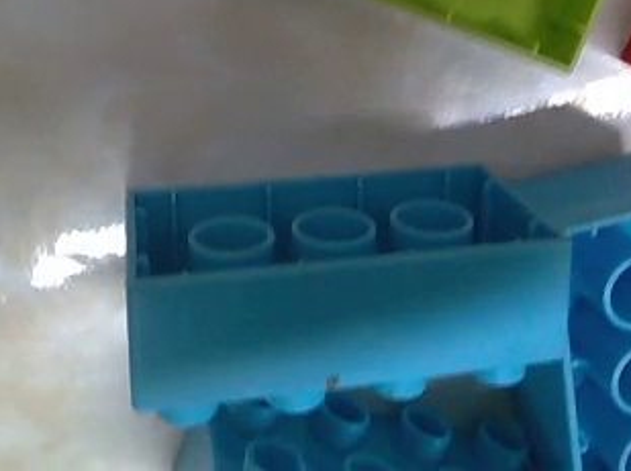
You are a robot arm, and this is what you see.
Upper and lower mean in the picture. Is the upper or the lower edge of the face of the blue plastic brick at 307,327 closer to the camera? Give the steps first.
Normal (right, down, forward): x=0.16, y=0.37, z=-0.92
Result: upper
